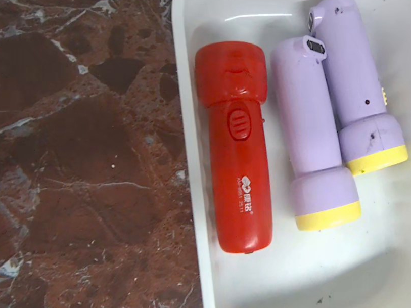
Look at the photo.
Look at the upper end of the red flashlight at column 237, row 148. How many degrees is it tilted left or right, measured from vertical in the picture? 5 deg left
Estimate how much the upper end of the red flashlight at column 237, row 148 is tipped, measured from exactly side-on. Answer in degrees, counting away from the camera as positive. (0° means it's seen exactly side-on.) 4
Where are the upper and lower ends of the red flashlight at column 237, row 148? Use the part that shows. column 229, row 42 and column 246, row 253
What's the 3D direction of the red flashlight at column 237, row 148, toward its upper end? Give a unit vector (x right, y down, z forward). x=-0.08, y=-1.00, z=0.05
